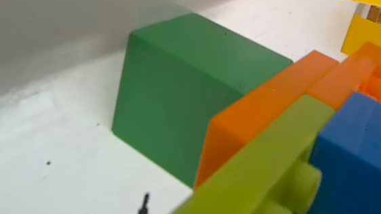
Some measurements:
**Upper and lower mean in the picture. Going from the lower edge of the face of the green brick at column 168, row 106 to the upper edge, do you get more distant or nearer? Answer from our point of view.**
Nearer.

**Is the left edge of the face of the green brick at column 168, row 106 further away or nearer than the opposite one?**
Further away.

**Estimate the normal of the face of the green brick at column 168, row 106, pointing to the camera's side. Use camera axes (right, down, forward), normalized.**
[-0.45, 0.40, -0.80]

